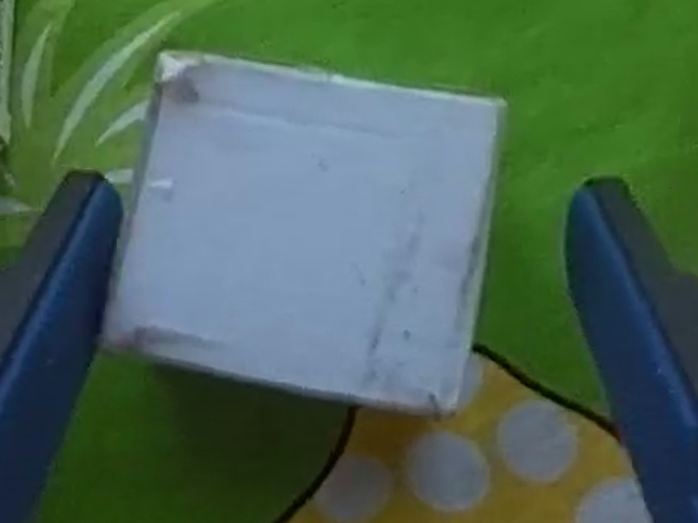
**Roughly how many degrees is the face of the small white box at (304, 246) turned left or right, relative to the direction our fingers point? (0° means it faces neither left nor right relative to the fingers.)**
0 degrees.

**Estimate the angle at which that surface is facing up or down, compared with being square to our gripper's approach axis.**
Up by 36 degrees.

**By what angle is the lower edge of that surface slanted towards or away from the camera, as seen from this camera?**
Towards the camera by 2 degrees.

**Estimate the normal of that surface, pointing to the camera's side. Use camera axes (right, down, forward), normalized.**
x=0.01, y=-0.03, z=-1.00

